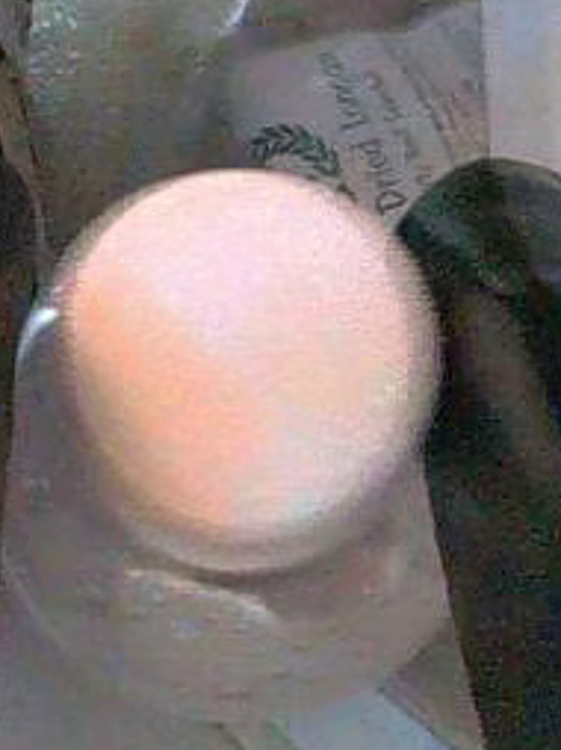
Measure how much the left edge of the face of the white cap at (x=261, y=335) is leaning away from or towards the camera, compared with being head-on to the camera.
2 degrees towards the camera
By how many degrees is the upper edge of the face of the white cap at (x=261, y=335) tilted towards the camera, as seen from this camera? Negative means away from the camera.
-10
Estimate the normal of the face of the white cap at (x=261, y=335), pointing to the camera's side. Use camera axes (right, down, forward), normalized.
[0.04, -0.15, -0.99]
